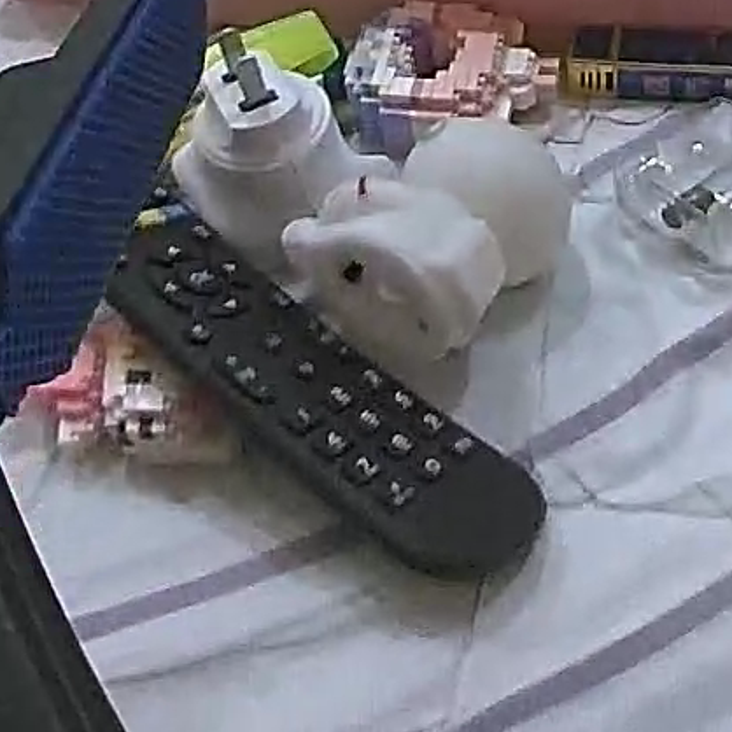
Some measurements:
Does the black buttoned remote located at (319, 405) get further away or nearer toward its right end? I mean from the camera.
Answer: Nearer.
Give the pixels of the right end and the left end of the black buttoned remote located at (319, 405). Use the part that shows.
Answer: (519, 558) and (133, 233)
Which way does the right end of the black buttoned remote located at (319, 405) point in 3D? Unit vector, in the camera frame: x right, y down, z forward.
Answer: (0.72, 0.62, -0.29)
